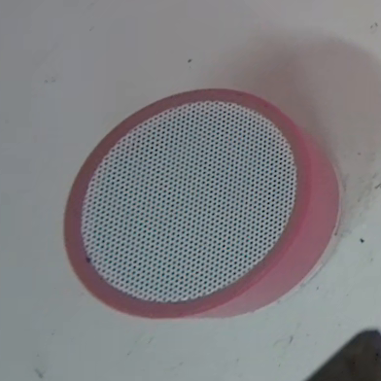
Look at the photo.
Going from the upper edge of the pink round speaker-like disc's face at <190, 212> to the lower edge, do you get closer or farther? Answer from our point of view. closer
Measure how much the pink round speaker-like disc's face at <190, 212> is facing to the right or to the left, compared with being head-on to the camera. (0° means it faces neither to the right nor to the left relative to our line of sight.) to the left by 18 degrees
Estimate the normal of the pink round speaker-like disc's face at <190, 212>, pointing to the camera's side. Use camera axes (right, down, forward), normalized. [-0.31, -0.17, -0.94]
